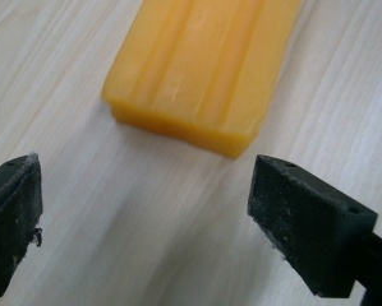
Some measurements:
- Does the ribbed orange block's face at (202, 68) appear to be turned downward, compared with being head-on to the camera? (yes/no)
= no
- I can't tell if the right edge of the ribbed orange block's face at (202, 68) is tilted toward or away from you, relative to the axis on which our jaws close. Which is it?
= toward
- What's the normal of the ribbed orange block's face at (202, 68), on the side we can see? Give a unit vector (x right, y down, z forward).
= [0.05, -0.26, -0.97]
